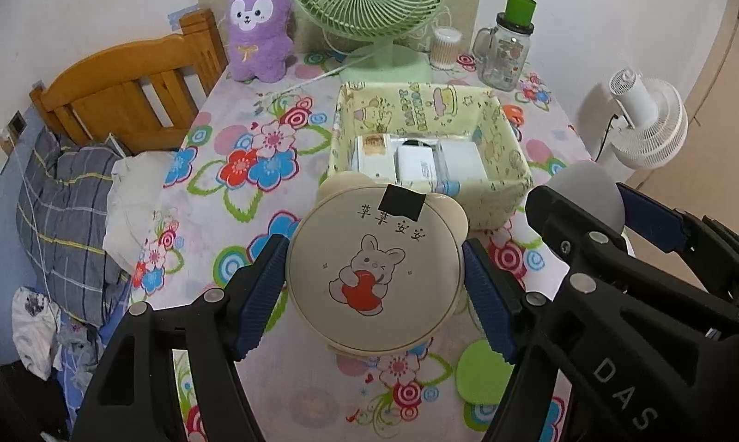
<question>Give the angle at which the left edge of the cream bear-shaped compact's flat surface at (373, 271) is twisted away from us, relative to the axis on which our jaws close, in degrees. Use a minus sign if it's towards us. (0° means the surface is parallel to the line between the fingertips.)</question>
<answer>0</answer>
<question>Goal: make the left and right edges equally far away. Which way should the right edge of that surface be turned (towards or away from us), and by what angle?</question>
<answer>Turn it towards us by 1 deg.</answer>
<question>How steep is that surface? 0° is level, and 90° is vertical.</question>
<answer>11 deg.</answer>
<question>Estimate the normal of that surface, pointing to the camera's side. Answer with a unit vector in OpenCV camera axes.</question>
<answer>[0.00, -0.28, -0.96]</answer>
